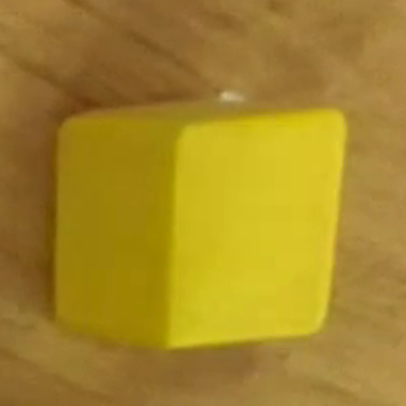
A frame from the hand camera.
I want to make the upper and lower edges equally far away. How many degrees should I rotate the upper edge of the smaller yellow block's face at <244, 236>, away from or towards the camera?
Turn it 13° away from the camera.
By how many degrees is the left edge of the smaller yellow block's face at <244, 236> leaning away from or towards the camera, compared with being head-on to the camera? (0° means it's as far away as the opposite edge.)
21° towards.
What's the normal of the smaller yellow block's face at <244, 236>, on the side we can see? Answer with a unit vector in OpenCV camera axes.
x=0.32, y=0.19, z=-0.93
